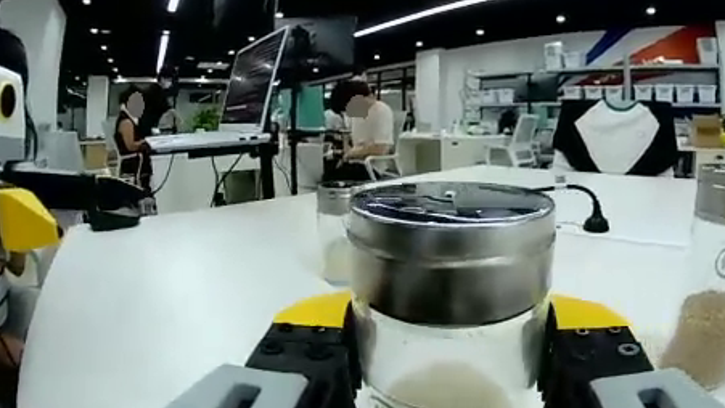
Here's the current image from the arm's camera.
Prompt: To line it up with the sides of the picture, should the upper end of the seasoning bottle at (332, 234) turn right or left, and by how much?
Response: Turn it right by 1 degree.

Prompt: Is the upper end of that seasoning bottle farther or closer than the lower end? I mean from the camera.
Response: Closer.

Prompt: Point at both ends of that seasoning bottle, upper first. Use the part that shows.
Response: (332, 181) and (334, 286)

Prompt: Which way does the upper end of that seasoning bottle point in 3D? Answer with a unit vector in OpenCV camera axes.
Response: (0.03, -0.97, -0.24)

